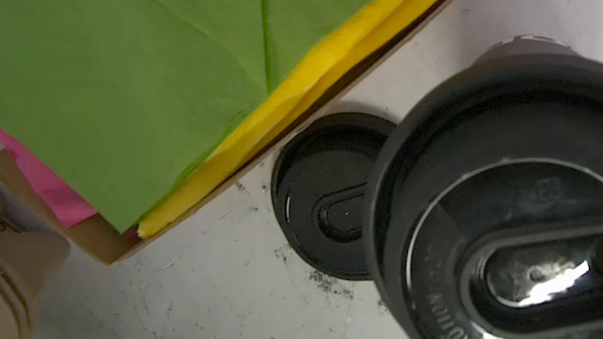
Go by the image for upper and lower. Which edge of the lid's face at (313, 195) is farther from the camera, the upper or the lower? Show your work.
Normal (right, down, forward): (-0.41, 0.39, -0.82)
Result: lower
